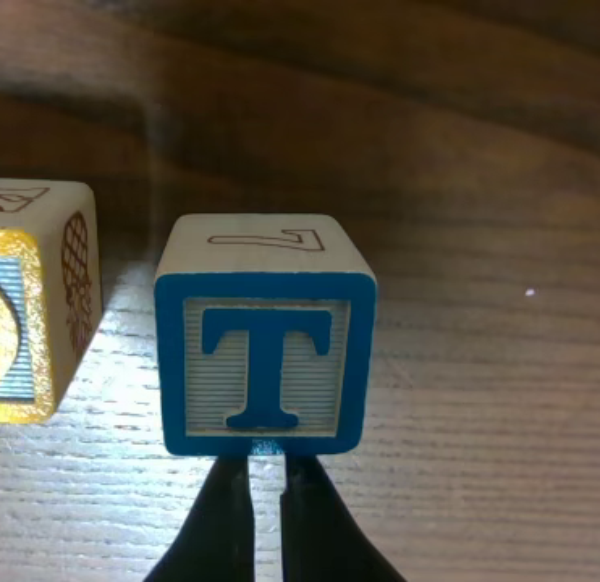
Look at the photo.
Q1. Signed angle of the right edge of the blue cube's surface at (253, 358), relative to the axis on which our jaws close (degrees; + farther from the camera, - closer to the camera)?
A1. 2

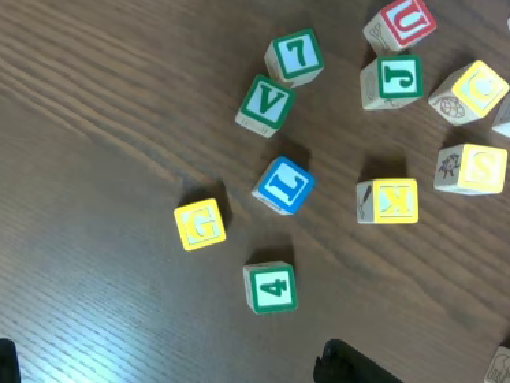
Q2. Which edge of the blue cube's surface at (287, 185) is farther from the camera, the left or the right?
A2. Right

